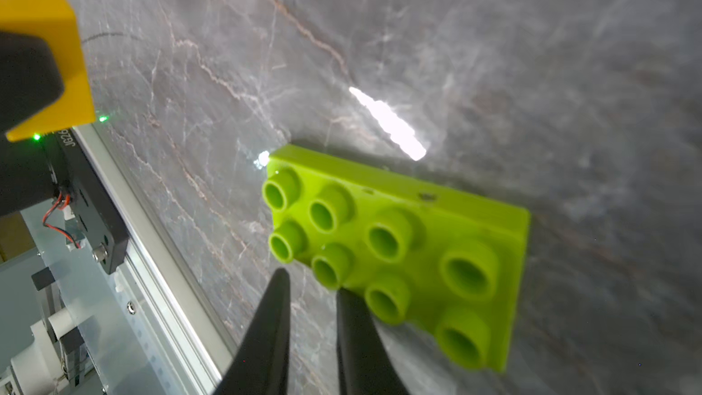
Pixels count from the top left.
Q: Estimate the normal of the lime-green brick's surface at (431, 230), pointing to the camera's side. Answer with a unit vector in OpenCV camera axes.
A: (-0.48, 0.45, -0.75)
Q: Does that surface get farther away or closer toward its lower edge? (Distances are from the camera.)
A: farther away
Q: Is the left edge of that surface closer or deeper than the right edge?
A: deeper
